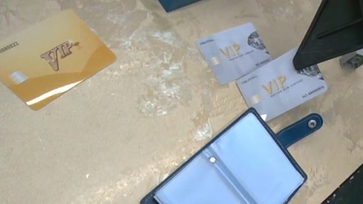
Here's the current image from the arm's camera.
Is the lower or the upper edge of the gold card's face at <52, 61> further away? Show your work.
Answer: Normal (right, down, forward): [0.30, -0.42, -0.86]
Result: the upper edge
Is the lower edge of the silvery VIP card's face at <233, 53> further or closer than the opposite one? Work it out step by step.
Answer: Normal (right, down, forward): [0.30, -0.42, -0.86]
Result: closer
